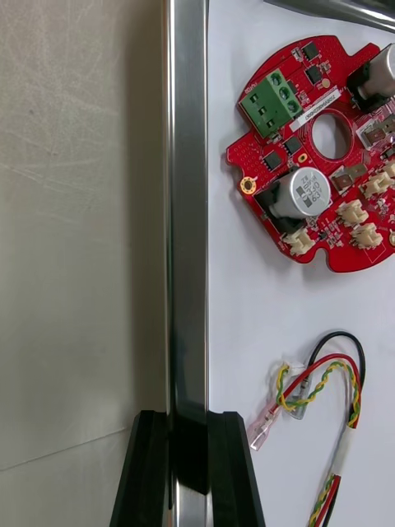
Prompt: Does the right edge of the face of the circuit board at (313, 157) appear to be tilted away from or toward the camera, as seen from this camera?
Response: Away.

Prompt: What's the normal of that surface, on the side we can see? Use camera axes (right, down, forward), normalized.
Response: [0.35, 0.05, -0.94]

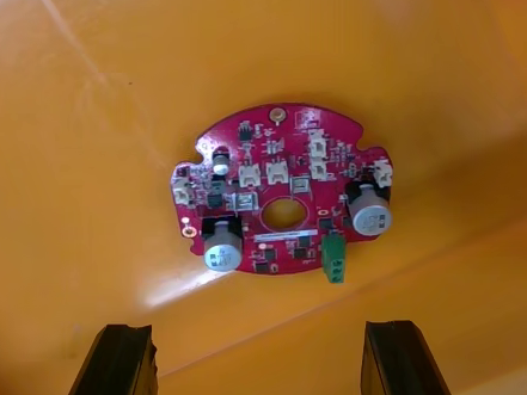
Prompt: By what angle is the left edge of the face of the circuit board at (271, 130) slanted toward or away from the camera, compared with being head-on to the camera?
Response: 4 degrees toward.

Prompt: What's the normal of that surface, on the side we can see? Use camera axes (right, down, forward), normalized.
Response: [0.04, 0.63, -0.78]

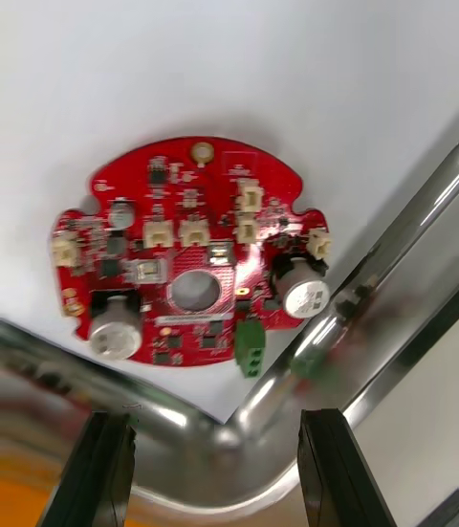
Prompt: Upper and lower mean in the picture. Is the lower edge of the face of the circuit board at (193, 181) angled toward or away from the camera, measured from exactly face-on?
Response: Away.

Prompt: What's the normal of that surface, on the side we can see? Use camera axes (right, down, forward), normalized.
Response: [0.19, 0.52, -0.83]

